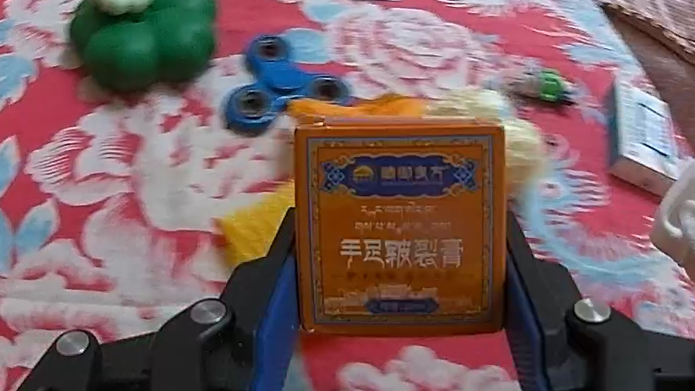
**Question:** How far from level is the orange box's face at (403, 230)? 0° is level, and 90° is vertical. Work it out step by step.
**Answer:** Normal (right, down, forward): x=-0.15, y=0.12, z=-0.98
Up: x=0.20, y=-0.53, z=-0.83
Result: 44°.

